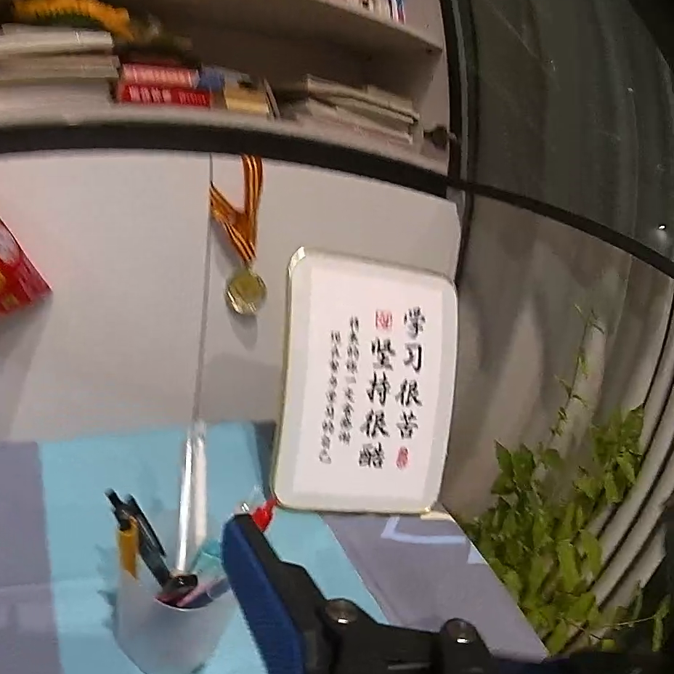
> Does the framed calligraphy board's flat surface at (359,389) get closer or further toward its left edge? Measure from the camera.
Closer
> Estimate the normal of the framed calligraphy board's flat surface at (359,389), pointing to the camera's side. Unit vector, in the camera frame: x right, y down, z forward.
x=0.34, y=-0.06, z=-0.94
